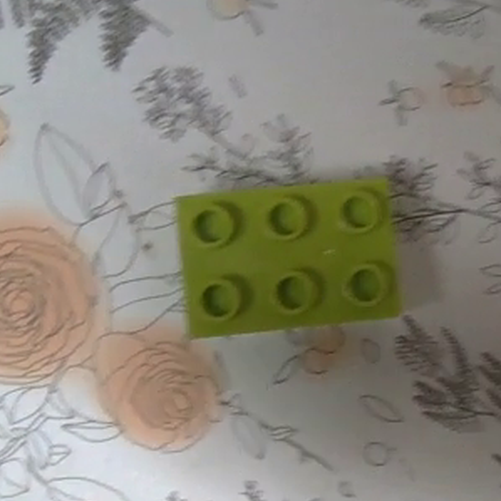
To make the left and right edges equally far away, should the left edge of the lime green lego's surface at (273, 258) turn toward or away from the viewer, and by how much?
Turn it 5 degrees toward the viewer.
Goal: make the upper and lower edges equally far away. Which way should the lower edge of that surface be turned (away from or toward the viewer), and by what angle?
Turn it 5 degrees away from the viewer.
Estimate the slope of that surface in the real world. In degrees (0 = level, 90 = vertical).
2 degrees.
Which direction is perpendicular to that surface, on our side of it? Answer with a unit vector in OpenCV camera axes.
(-0.12, -0.09, -0.99)
